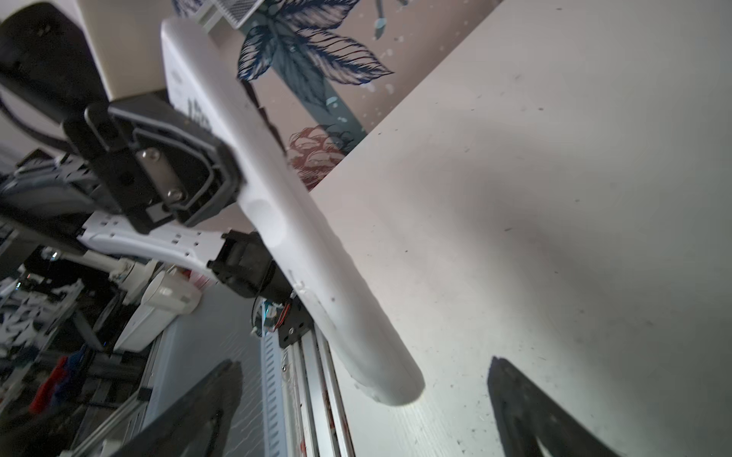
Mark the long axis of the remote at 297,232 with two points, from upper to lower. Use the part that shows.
165,18 and 407,408
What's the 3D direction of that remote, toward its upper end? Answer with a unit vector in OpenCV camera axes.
[-0.51, -0.84, -0.20]
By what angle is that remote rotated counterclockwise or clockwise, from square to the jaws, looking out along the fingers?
31 degrees counterclockwise
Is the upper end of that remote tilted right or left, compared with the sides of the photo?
left
